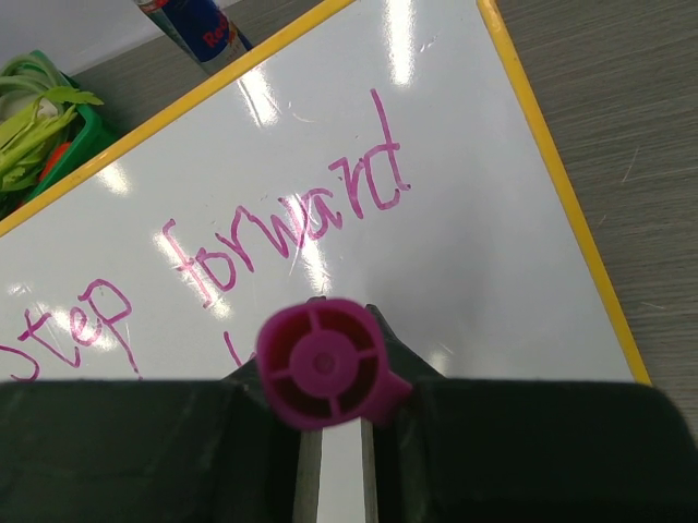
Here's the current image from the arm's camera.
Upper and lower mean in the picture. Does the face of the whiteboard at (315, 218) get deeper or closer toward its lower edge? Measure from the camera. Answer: Deeper.
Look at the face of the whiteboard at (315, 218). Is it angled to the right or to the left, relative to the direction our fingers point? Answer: To the left.
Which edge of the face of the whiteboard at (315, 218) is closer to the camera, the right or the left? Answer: The right edge.
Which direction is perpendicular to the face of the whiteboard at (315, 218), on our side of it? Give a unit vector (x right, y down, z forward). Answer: (-0.15, 0.33, -0.93)
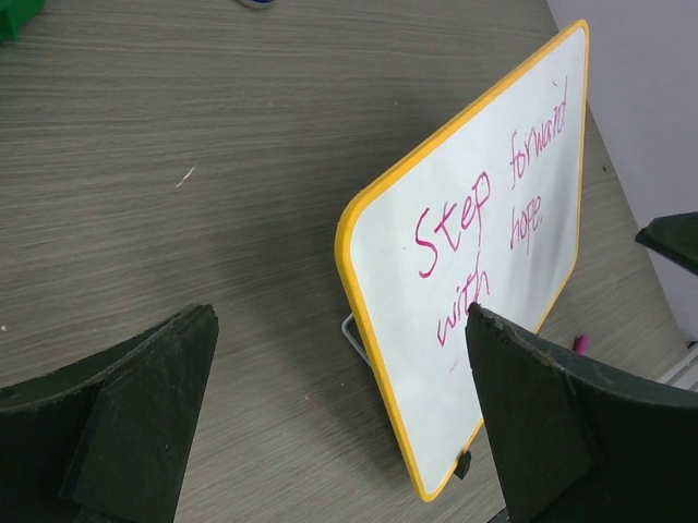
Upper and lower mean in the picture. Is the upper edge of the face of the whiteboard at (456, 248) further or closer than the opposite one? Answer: Closer.
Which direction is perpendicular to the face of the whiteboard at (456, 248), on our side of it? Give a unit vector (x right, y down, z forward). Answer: (0.73, 0.23, -0.64)
